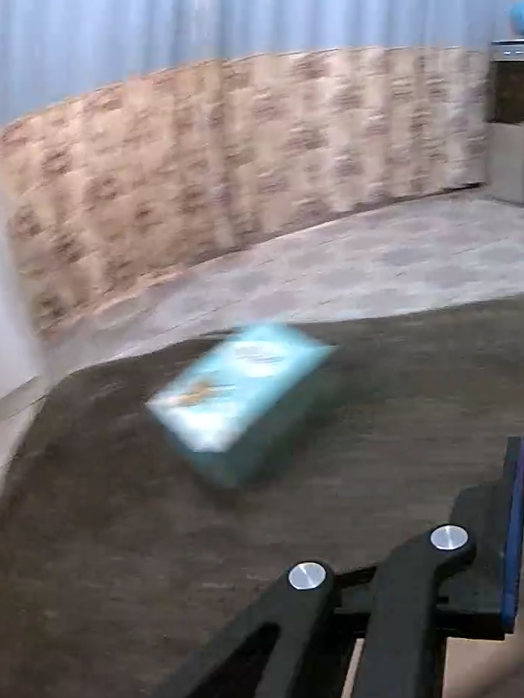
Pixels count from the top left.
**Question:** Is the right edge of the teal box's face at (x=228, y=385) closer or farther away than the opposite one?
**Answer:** closer

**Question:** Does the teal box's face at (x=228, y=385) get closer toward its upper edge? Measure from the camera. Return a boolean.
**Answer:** false

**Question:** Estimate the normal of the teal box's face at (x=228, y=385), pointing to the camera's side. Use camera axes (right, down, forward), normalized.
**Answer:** (-0.24, -0.76, -0.60)

